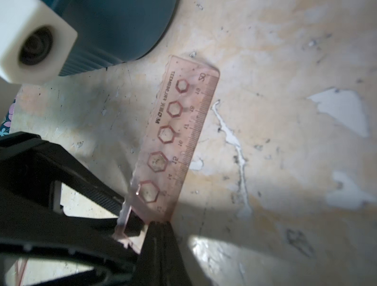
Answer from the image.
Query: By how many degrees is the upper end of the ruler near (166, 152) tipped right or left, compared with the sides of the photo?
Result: Right by 19°
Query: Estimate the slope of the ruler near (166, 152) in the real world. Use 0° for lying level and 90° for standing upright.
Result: 4°
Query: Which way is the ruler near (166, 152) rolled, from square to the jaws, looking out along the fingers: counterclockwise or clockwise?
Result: Clockwise
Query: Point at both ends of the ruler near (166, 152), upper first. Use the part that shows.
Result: (197, 62) and (134, 246)
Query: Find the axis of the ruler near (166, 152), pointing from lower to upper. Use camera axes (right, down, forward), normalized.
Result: (0.35, -0.94, 0.00)
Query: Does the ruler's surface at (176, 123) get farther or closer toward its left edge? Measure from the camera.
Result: Farther
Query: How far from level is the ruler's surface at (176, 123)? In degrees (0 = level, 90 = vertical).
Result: 4°
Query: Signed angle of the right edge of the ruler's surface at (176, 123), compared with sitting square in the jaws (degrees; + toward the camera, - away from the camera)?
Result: 34
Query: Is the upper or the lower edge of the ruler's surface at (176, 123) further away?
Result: Upper
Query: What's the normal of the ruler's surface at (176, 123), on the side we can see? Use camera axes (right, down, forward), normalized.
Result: (-0.39, -0.09, -0.91)
